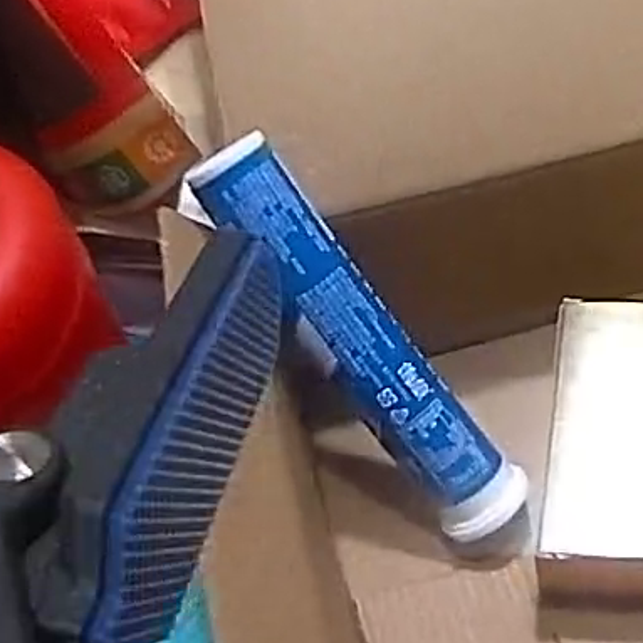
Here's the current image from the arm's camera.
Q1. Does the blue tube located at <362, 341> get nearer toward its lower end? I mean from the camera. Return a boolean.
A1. False

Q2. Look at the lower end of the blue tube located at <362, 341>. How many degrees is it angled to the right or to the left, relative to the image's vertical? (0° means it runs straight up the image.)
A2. Right by 35 deg

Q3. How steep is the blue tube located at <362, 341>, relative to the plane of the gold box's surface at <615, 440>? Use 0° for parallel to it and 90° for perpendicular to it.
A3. 49 deg

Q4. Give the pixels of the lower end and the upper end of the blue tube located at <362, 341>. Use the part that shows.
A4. <502, 533> and <232, 142>

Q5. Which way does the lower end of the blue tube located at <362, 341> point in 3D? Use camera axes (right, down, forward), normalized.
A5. x=0.54, y=0.81, z=0.21

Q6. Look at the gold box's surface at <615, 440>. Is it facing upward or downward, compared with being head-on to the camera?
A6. Up

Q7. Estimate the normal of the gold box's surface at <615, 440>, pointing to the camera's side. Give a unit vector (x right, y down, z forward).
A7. x=-0.18, y=-0.60, z=-0.78

